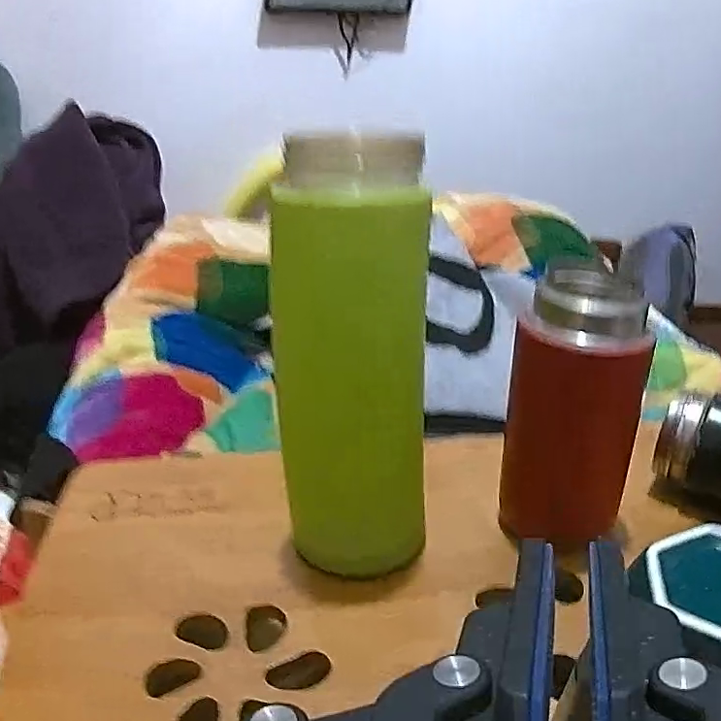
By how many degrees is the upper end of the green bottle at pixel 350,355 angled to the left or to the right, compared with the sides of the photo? 0°.
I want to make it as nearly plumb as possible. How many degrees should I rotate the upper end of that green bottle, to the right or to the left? 0°.
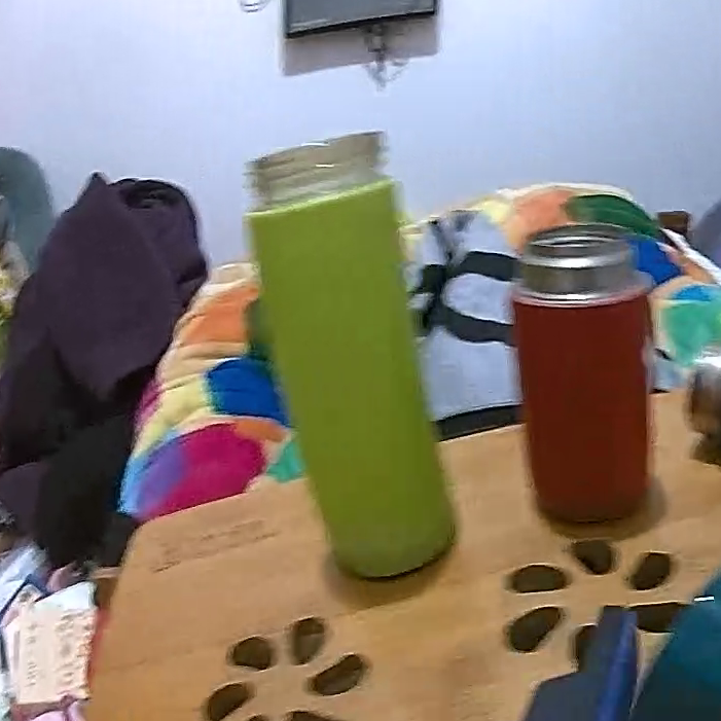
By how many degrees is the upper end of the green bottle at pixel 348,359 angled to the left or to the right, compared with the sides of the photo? 10° left.
